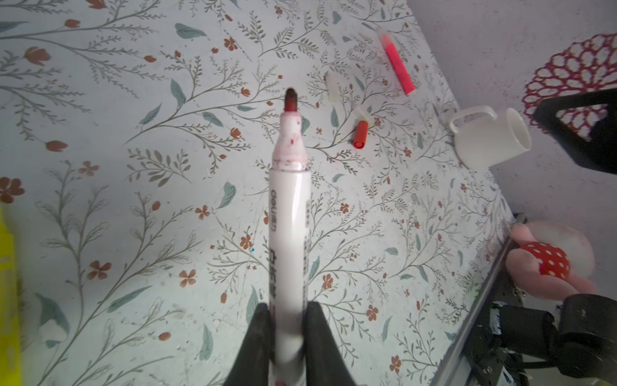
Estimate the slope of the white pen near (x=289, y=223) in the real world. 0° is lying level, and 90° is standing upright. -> 21 degrees
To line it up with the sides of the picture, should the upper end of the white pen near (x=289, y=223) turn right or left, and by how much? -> Turn it 1 degree left
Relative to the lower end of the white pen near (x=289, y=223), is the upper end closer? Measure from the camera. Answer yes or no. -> Yes
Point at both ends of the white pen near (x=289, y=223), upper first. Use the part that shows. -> (x=290, y=88) and (x=287, y=385)
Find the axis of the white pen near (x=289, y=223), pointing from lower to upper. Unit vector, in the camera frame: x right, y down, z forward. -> (0.02, -0.99, -0.15)
